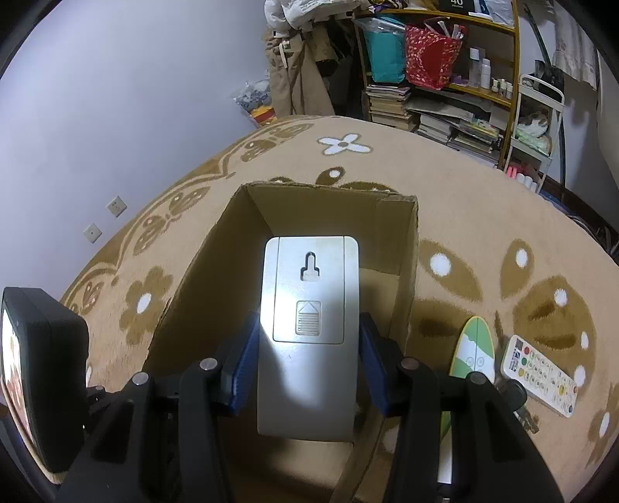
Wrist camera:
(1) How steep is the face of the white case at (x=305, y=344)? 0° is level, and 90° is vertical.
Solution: 20 degrees
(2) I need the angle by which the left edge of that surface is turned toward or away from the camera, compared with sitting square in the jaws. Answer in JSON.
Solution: {"direction": "away", "degrees": 4}
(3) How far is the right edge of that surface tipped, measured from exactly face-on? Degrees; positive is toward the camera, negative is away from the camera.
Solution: 4
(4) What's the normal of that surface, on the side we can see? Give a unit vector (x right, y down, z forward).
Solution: x=-0.06, y=-0.30, z=-0.95
